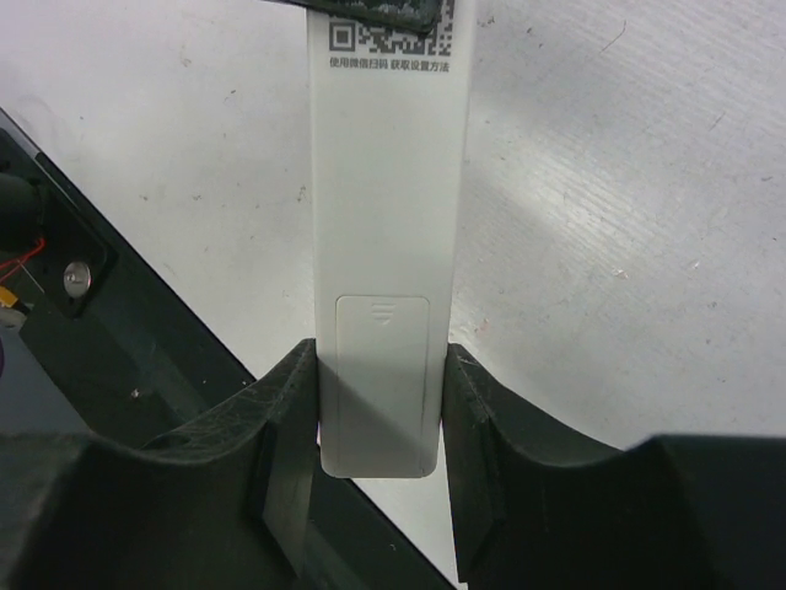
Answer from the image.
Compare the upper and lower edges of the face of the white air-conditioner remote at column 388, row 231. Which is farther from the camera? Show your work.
Normal (right, down, forward): [0.07, 0.37, -0.93]
Result: lower
